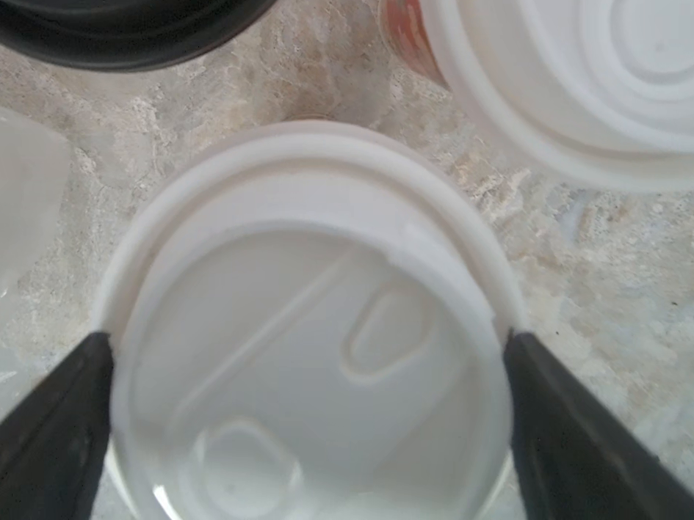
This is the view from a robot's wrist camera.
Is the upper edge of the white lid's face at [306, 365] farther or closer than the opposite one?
closer

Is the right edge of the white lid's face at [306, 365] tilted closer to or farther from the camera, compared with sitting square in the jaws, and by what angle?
farther by 1 deg

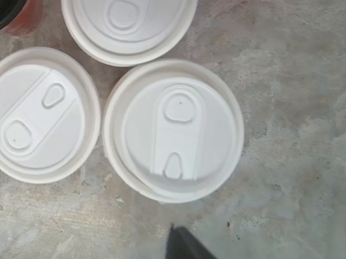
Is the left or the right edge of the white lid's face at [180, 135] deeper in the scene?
right

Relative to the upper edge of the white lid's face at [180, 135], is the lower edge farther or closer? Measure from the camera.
farther

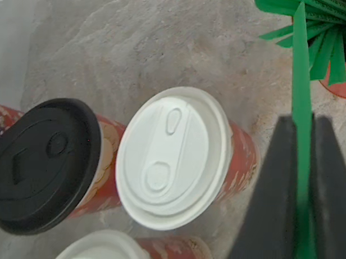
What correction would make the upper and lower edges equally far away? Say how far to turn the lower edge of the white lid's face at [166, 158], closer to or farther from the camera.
turn it farther from the camera by 2 deg

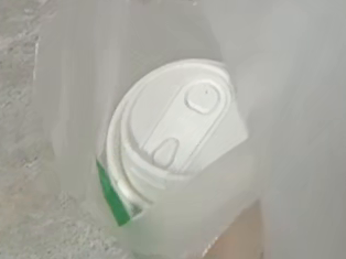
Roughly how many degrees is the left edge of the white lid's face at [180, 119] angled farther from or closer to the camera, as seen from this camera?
farther by 7 deg

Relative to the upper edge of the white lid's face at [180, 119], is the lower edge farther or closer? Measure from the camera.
closer

